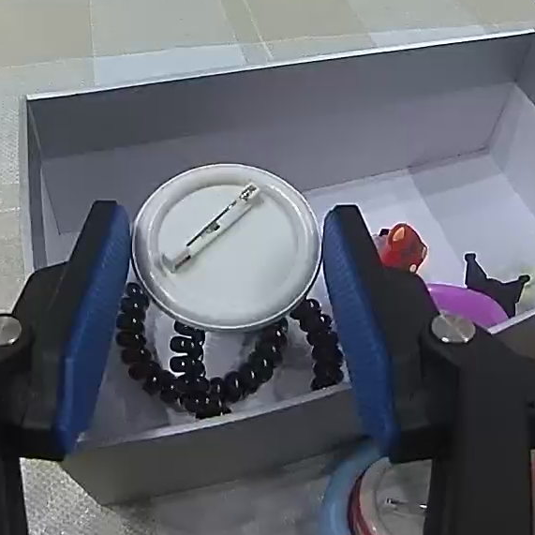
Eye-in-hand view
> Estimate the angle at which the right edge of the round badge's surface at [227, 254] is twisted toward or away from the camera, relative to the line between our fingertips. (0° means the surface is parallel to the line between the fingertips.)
0°.
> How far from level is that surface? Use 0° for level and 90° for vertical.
9°.
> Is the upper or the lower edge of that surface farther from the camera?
Upper.
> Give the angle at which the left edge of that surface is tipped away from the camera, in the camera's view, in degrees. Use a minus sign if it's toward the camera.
-1
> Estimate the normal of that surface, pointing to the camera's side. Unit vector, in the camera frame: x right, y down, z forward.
x=0.07, y=-0.40, z=-0.91
